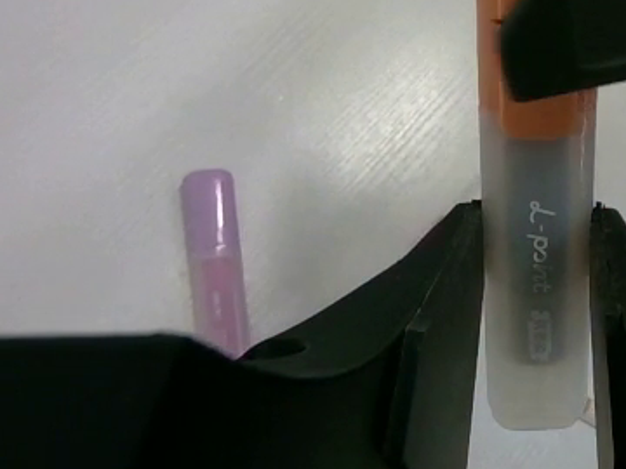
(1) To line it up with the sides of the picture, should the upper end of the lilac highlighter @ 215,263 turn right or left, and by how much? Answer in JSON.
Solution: {"turn": "right", "degrees": 5}
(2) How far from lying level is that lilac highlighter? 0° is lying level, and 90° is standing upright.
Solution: 5 degrees
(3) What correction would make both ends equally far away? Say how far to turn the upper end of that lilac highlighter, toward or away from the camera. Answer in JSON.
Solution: {"turn": "none", "degrees": 0}
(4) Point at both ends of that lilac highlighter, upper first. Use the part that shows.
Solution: 207,169 and 223,360
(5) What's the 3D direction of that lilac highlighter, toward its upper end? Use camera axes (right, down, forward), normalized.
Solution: (-0.12, -0.99, 0.03)
